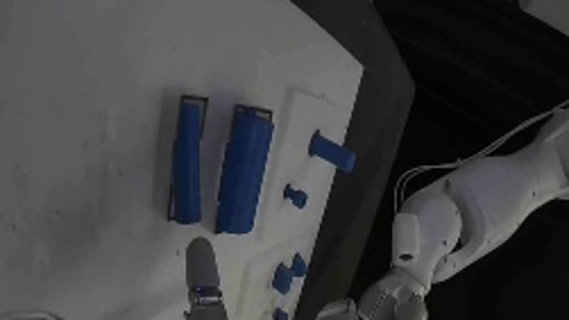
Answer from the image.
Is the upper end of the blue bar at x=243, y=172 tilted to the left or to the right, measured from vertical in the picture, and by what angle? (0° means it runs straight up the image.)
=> 11° right
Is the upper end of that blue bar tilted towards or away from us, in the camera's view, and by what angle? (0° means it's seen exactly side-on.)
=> 13° towards
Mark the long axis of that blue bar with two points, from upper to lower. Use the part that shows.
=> x=255, y=107 and x=231, y=235
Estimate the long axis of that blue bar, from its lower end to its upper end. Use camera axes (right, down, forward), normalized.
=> [0.27, -0.95, -0.15]
